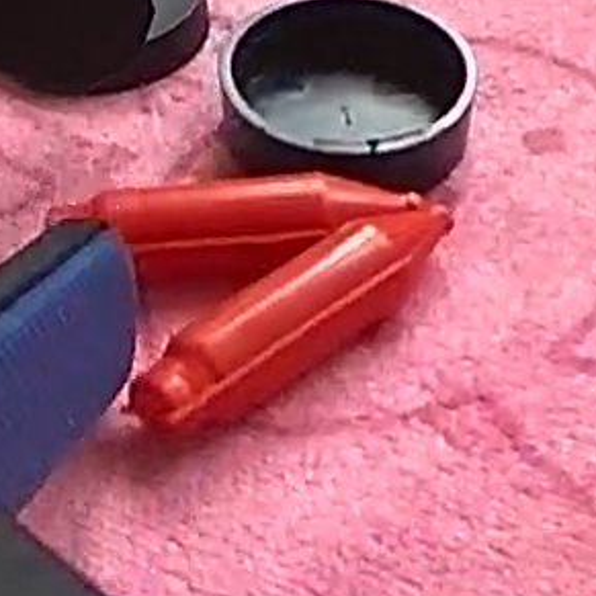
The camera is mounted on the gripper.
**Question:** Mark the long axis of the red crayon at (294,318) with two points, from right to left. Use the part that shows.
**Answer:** (447,211) and (140,422)

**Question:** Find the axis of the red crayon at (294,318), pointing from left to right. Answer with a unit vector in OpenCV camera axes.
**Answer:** x=0.72, y=-0.50, z=0.49

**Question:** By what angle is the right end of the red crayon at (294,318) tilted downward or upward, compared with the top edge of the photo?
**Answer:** 34° up

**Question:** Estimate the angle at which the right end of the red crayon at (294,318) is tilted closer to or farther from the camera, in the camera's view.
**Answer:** 29° farther

